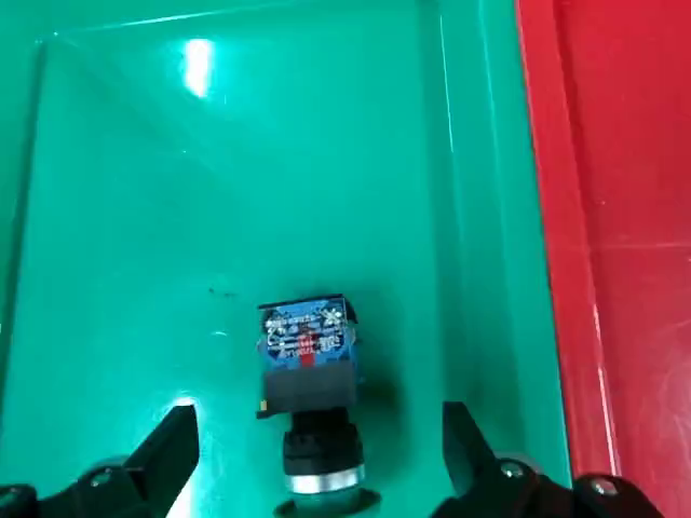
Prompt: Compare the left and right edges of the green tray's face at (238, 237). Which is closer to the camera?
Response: The right edge.

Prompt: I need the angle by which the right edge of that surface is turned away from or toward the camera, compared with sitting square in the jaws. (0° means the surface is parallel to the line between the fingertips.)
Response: 7° toward the camera.

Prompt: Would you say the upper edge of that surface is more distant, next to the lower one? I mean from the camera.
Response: Yes.

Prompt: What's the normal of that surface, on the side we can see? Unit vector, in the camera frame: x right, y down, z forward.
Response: [-0.13, -0.18, -0.97]

